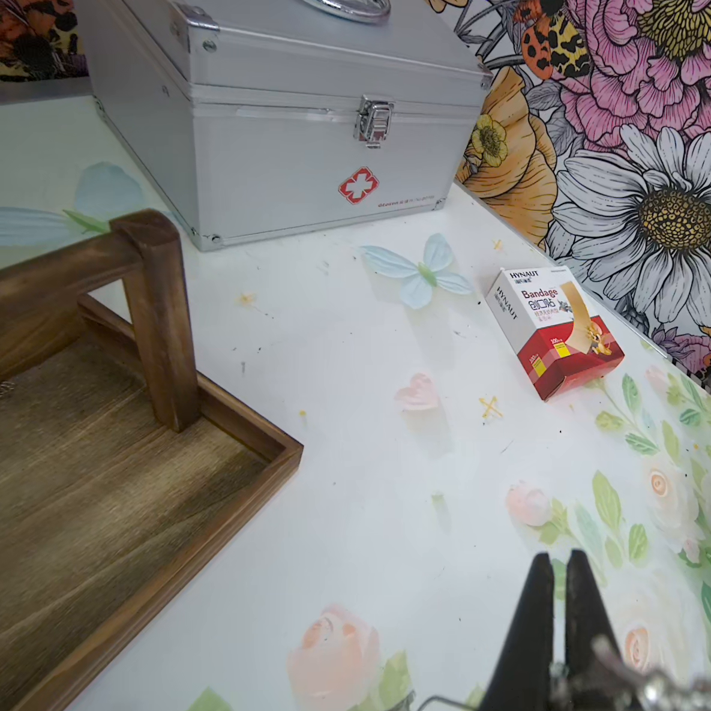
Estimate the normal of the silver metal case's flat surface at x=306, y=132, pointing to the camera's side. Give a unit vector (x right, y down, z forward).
(0.54, 0.74, -0.41)

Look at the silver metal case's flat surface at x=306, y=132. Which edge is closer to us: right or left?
The left edge

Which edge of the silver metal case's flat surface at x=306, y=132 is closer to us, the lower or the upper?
The upper edge

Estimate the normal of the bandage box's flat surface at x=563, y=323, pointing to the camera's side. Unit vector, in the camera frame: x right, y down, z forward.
(0.16, -0.55, -0.82)

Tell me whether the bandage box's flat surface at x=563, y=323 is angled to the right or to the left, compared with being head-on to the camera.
To the right

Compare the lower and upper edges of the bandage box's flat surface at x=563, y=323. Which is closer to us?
The lower edge

